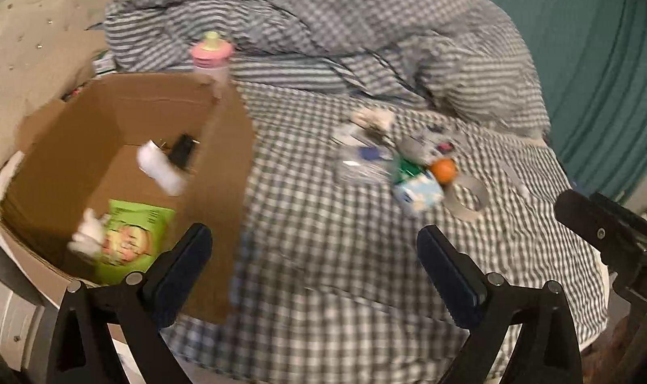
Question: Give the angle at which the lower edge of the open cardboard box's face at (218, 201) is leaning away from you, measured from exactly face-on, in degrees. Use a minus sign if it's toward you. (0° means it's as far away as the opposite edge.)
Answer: -6

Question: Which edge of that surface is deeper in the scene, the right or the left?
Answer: right

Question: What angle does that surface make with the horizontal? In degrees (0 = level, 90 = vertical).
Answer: 75 degrees

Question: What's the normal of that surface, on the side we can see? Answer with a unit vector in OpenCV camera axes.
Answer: (0.99, -0.09, -0.08)

